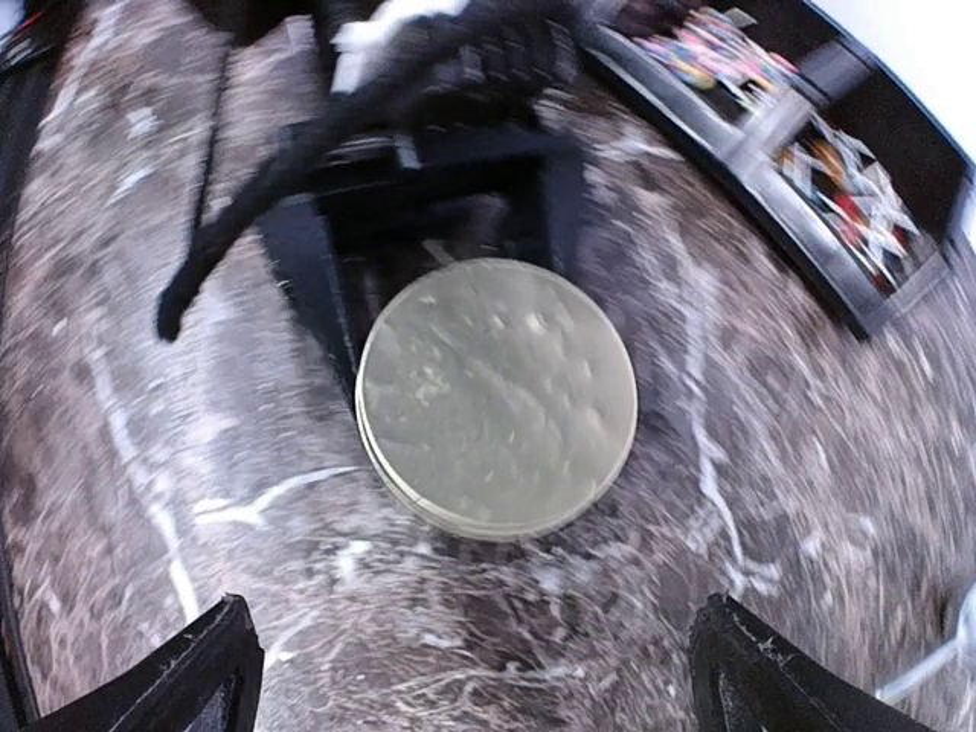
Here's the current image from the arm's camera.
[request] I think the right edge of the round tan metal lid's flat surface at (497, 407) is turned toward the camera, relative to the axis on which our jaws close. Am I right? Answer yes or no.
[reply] no
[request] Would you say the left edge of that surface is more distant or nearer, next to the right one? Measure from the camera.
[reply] nearer
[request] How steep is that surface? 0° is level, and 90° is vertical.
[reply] 3 deg
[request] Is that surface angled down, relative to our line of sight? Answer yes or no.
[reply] no
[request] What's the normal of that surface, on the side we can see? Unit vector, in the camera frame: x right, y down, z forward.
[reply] x=0.16, y=-0.37, z=-0.92
